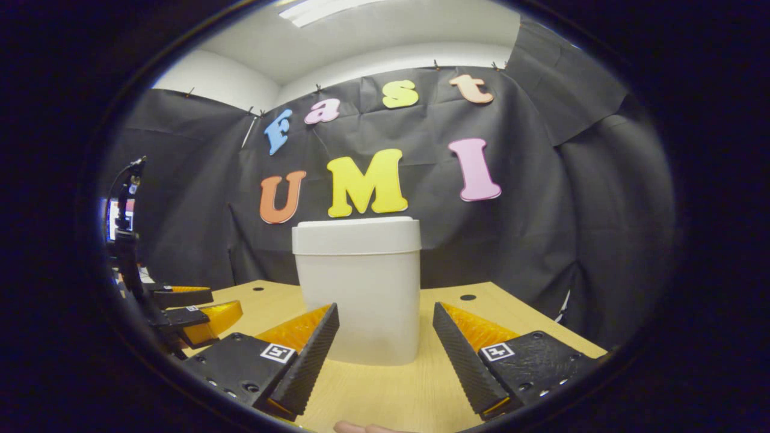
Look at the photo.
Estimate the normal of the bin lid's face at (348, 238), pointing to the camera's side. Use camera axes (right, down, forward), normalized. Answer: [-0.11, -0.04, -0.99]
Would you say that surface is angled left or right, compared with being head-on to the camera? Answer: Left.
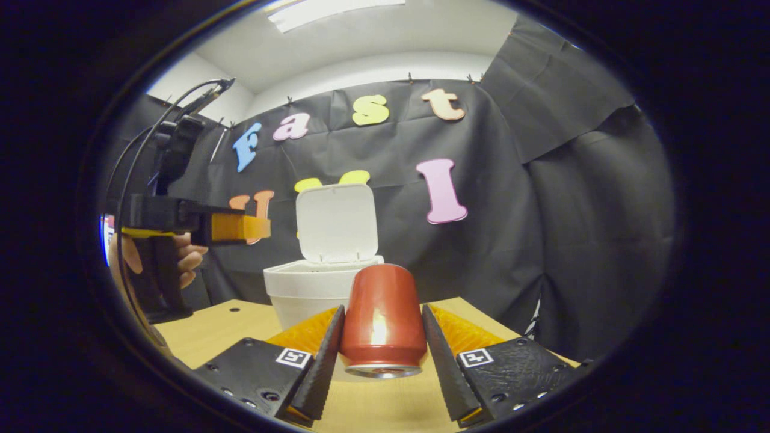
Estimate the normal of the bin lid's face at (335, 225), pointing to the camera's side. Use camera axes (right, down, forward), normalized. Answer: [0.04, -0.04, -1.00]
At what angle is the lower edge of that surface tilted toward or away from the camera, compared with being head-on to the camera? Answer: 0°.
